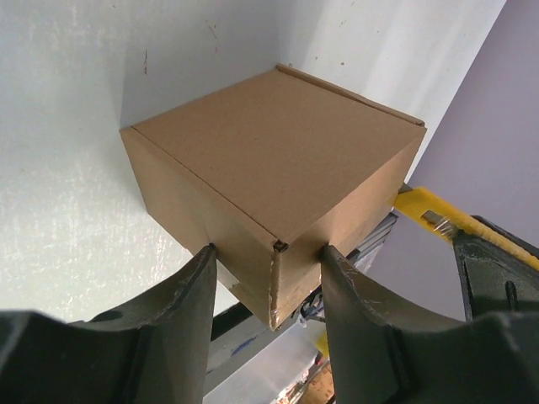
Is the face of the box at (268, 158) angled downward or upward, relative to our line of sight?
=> Up
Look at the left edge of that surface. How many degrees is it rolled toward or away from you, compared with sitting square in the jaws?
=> 2 deg toward
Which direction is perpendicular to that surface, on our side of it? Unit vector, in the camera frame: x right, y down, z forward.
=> [0.02, -0.70, -0.71]
